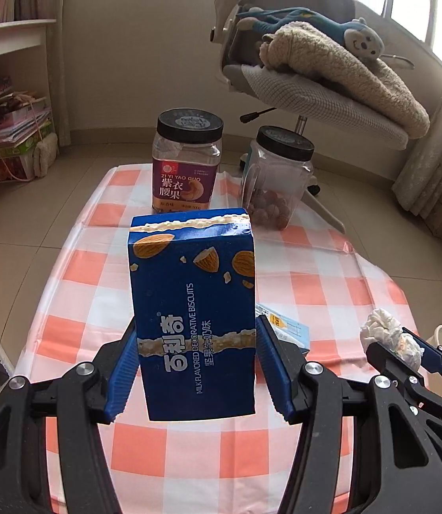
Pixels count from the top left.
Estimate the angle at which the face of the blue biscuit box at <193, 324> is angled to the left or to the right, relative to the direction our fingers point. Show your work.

Normal (right, down, forward): x=0.11, y=0.02, z=-0.99
Fingers: x=-0.09, y=-0.24, z=0.96
Result: 0°

